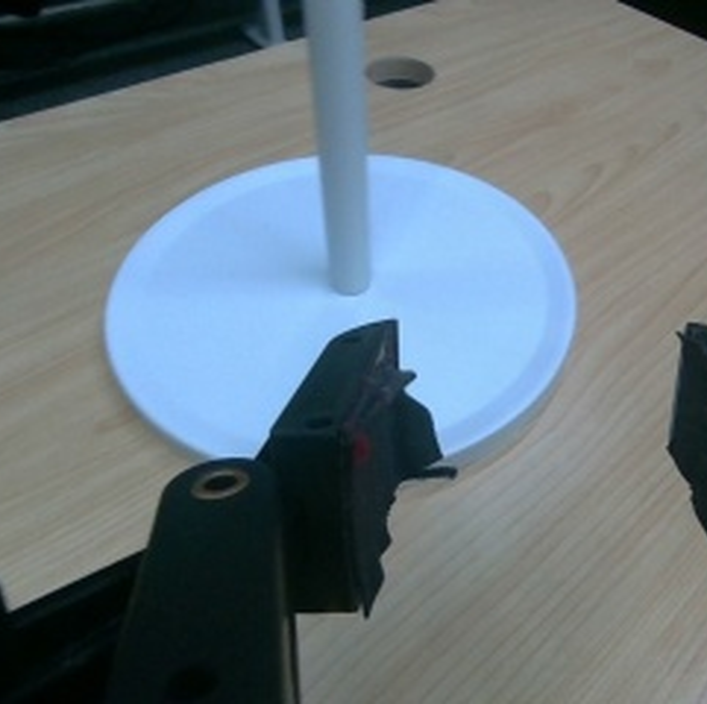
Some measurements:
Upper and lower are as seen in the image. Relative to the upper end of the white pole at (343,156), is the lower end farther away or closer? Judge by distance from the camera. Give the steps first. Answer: Ends: lower (351,294); upper (333,0)
Axis, upper to lower (right, down, forward): x=0.04, y=0.65, z=0.76
Result: Farther away
